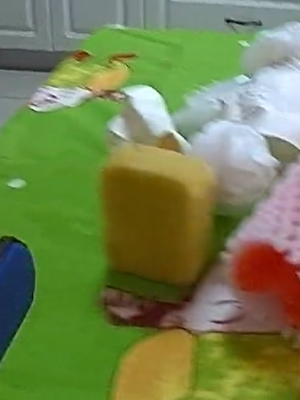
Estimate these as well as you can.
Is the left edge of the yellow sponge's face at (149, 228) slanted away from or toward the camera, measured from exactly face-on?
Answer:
Away from the camera.
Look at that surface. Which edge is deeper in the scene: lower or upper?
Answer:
The lower edge.
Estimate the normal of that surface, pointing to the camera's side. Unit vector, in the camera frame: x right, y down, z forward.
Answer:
[-0.37, 0.53, -0.76]
